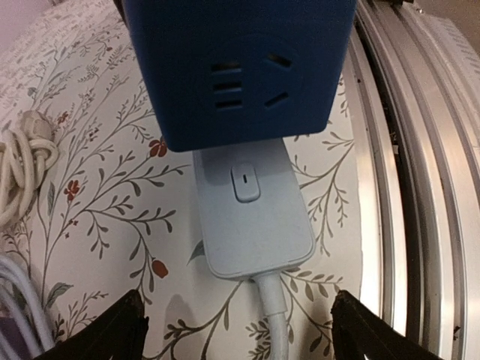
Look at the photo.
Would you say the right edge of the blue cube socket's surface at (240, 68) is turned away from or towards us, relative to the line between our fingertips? away
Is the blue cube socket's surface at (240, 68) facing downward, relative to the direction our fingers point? yes
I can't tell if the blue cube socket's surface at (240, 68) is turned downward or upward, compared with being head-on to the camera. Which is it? down
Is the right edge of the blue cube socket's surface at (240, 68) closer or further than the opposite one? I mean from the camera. further
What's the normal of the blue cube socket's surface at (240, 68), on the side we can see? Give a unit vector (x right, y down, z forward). [0.15, 0.81, -0.56]
